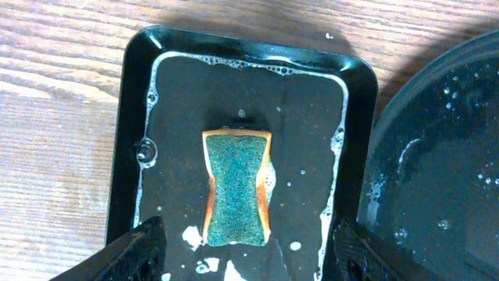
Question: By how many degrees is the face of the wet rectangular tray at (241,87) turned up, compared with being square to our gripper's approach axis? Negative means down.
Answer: 22

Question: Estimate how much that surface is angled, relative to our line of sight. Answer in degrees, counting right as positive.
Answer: 1

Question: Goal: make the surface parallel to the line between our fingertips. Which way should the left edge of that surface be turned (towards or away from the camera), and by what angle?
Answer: turn it away from the camera by 3°

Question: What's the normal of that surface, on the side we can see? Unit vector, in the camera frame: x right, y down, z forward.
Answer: [0.05, 0.07, -1.00]

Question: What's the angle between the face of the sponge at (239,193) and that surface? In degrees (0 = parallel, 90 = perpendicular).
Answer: 1°

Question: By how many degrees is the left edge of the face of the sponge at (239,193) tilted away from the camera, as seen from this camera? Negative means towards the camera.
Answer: -1

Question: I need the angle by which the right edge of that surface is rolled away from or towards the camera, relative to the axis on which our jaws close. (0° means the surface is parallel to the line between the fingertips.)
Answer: away by 4°

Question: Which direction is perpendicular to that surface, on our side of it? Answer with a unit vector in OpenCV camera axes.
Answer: [0.06, 0.04, -1.00]

